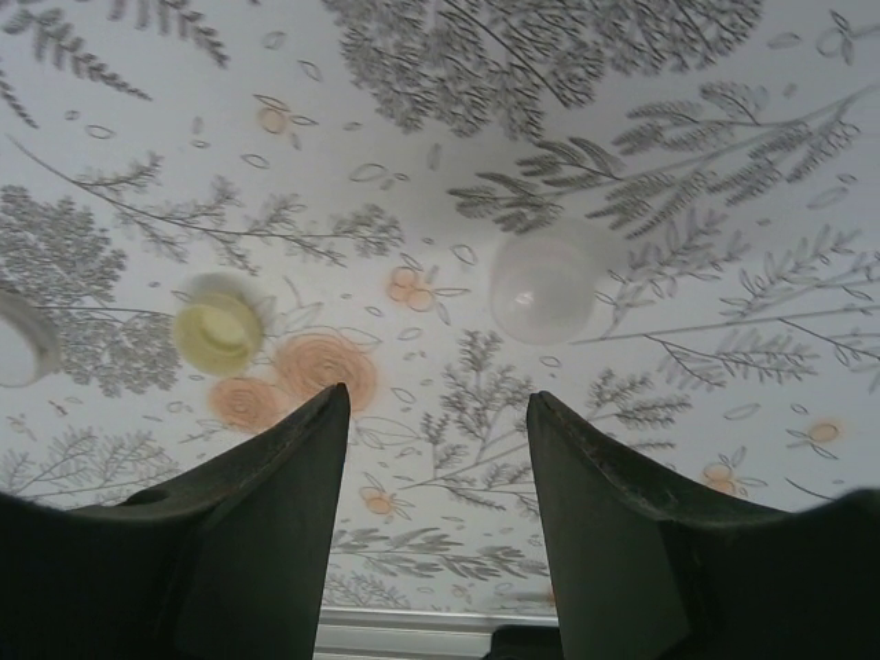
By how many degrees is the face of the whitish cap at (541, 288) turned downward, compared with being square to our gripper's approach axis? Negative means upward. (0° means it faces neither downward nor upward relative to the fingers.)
-19
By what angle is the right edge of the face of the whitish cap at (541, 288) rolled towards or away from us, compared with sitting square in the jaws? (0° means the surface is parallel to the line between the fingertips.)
Towards by 8°.
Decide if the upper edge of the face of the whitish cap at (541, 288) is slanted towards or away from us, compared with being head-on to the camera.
Towards.
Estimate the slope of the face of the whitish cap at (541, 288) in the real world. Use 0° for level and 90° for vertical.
0°.
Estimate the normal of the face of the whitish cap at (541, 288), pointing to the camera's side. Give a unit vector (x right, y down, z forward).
[-0.15, 0.52, -0.84]
